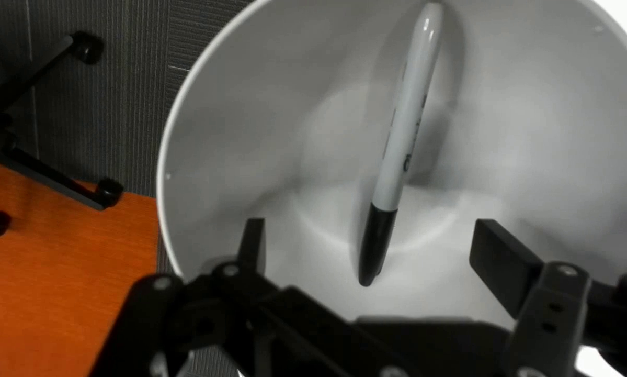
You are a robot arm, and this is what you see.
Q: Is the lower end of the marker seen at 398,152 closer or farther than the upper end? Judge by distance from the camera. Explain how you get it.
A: Ends: lower 364,286; upper 435,2
Axis, upper to lower (right, down, forward): (-0.11, 0.85, 0.51)
Result: farther
